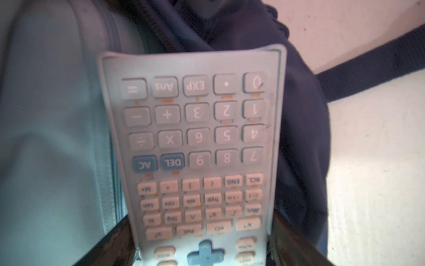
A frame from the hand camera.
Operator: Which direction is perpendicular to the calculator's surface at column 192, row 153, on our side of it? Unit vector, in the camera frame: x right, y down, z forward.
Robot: (0.12, 0.22, -0.97)
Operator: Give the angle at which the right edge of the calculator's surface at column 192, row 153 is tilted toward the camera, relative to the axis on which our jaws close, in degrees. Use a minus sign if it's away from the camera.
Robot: -5
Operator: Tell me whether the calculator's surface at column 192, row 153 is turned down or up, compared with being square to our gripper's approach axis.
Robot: Up
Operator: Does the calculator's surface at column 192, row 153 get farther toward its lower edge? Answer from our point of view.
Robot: Yes
